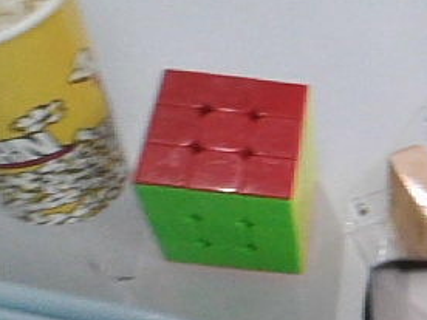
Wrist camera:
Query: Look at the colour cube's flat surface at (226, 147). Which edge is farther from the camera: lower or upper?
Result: the upper edge
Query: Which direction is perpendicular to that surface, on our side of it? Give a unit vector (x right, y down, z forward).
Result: (-0.12, -0.60, -0.79)
